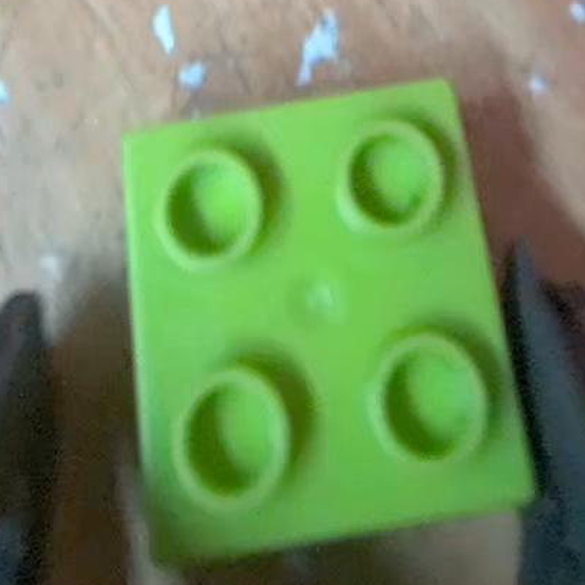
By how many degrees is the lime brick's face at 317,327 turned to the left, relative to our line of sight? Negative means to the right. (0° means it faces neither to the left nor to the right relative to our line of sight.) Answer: 0
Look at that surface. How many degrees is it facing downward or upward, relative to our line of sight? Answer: 0°.
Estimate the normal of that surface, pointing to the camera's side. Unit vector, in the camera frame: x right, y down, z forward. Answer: x=-0.02, y=-0.03, z=-1.00
